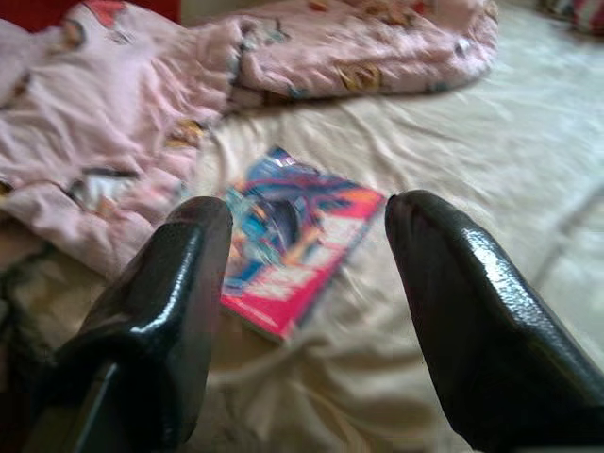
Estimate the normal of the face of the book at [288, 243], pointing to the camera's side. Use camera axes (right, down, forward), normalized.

[0.09, -0.72, -0.69]

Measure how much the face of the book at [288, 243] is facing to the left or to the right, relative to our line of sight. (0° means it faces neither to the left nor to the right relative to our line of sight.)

5 degrees right

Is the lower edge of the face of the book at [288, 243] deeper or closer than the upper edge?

Closer

